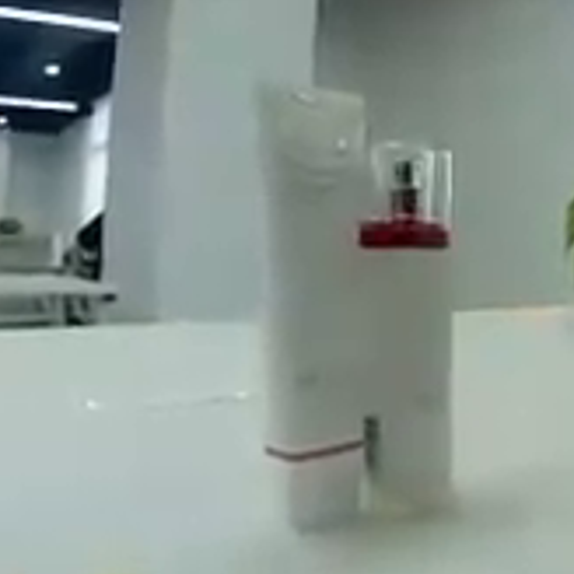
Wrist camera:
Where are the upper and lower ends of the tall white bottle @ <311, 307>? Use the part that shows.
<307, 84> and <323, 530>
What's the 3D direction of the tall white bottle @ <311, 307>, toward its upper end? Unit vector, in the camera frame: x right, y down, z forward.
(-0.03, -1.00, -0.06)
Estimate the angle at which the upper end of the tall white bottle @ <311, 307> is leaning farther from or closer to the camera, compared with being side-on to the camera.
closer by 6 degrees
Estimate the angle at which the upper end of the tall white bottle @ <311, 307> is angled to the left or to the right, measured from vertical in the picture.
left by 2 degrees
